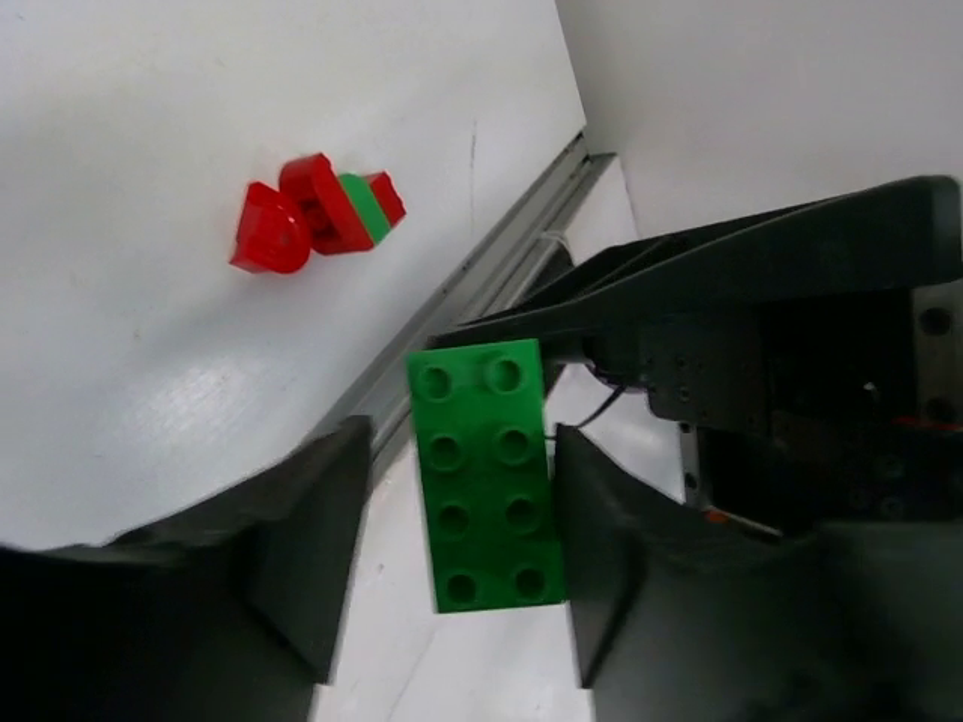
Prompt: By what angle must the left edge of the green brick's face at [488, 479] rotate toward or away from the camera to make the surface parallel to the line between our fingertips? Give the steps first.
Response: Normal (right, down, forward): (-0.02, 0.00, -1.00)
Line between the fingertips: (1.00, 0.01, -0.01)
Result: turn it 1° toward the camera

